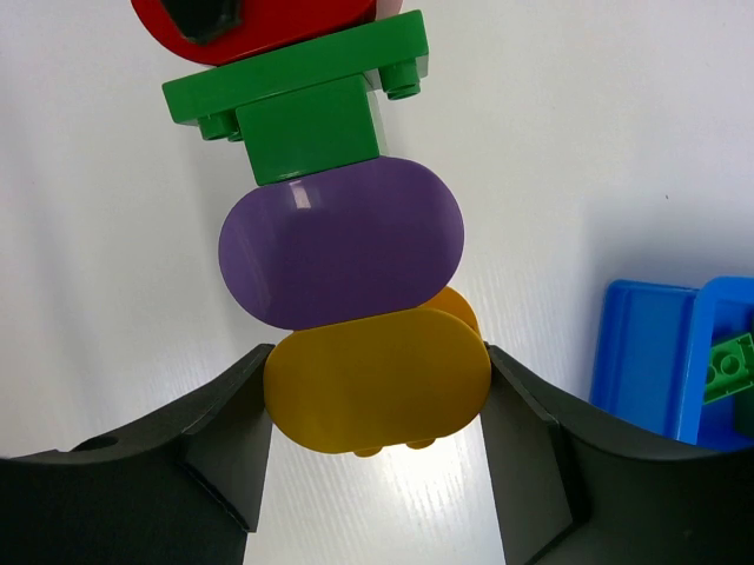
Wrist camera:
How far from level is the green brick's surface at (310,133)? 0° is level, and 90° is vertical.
13°
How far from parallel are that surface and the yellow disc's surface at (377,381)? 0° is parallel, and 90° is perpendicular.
1°
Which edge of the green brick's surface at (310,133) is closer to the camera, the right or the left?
right
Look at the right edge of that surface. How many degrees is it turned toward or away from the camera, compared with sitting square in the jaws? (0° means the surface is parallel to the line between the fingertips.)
toward by 5°
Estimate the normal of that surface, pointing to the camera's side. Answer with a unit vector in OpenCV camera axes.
(-0.10, 0.23, -0.97)
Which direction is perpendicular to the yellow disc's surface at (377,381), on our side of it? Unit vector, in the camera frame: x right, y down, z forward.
(-0.08, 0.23, -0.97)
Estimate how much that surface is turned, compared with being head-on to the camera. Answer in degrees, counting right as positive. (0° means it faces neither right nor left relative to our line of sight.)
-5
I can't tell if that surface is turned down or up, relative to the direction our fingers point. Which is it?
up
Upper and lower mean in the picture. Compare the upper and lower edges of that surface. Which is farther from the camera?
lower
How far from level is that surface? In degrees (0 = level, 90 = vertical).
13°
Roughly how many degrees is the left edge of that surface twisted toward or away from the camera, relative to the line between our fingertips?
away by 4°
